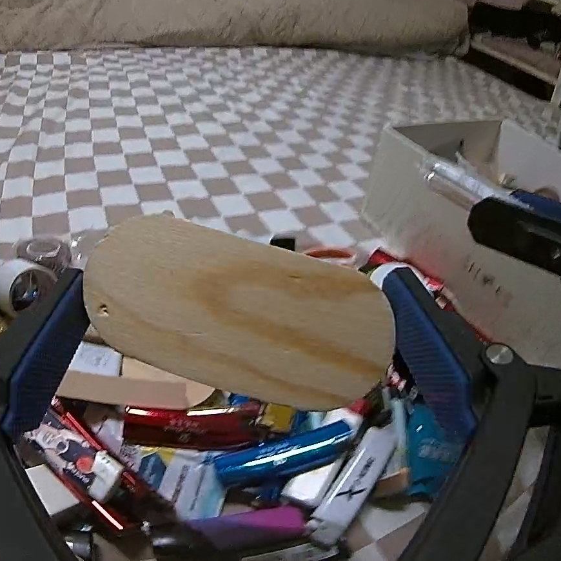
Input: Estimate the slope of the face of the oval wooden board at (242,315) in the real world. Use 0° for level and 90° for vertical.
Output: 44 degrees
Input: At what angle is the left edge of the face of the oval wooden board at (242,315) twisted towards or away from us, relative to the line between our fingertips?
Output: away by 2 degrees
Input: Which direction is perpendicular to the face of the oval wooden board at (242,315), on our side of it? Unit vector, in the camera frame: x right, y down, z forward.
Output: [0.09, 0.02, -1.00]
